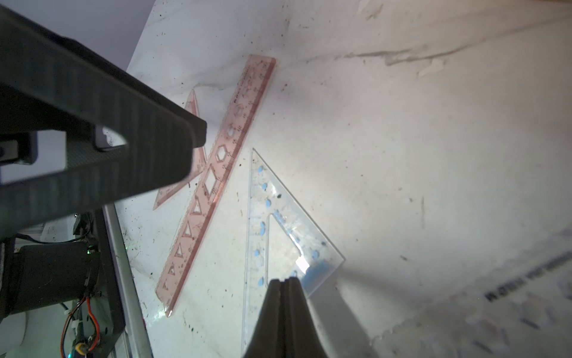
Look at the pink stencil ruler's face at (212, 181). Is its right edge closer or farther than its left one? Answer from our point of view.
Closer
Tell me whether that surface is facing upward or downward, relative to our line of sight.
Up
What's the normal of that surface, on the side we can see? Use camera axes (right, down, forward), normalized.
(-0.53, -0.16, -0.83)
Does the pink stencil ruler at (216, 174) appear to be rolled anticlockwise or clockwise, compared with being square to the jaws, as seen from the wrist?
Clockwise
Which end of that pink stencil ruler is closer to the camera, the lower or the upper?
Upper
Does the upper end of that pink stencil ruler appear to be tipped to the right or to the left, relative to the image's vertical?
Right
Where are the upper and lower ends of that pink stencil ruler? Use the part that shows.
(266, 53) and (157, 314)
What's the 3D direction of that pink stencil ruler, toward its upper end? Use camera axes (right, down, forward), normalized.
(0.44, -0.89, -0.10)
